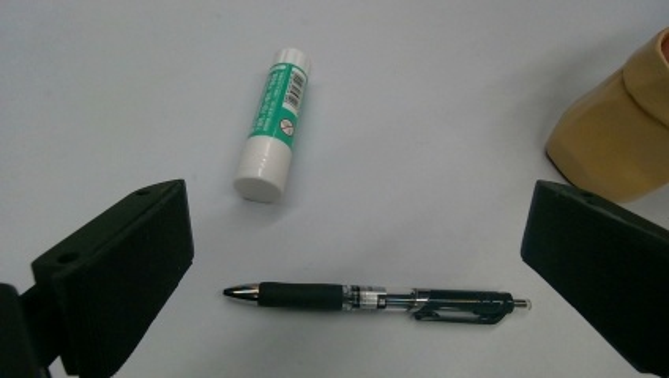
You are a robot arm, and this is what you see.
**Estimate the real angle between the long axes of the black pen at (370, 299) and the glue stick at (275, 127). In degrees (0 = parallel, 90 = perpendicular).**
85°

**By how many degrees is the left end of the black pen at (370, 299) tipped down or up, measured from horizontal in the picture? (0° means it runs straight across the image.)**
up by 4°

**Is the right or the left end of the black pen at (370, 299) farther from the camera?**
right

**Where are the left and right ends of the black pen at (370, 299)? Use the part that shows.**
(223, 289) and (531, 310)

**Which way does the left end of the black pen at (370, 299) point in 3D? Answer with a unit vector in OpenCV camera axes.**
(-0.99, -0.11, -0.12)

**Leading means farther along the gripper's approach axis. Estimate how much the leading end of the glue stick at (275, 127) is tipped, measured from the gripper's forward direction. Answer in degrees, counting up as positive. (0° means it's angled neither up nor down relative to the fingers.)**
44

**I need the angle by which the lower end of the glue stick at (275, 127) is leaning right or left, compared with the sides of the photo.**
left by 15°

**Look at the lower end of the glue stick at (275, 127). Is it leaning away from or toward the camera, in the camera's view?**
toward

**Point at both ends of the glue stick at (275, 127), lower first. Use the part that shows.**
(255, 201) and (295, 49)

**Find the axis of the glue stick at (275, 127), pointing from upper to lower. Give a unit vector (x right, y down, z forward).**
(-0.12, 0.87, -0.47)

